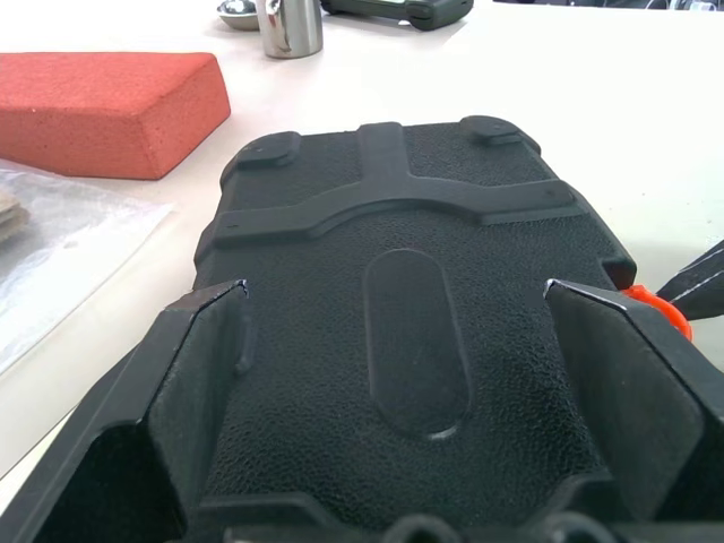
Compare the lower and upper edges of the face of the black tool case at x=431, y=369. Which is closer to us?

Lower

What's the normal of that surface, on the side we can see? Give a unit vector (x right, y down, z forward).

[-0.06, -0.74, -0.67]

